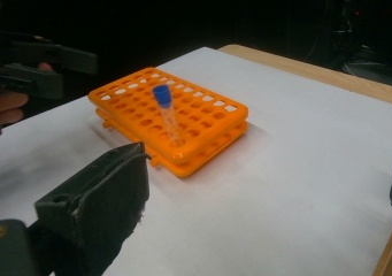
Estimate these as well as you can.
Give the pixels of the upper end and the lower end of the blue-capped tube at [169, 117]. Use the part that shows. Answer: [160, 85] and [177, 147]
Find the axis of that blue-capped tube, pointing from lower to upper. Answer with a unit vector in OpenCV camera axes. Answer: [-0.14, -0.70, -0.70]
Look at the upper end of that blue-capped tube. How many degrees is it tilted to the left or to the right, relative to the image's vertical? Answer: 16° left.
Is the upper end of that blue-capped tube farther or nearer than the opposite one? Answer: Nearer.
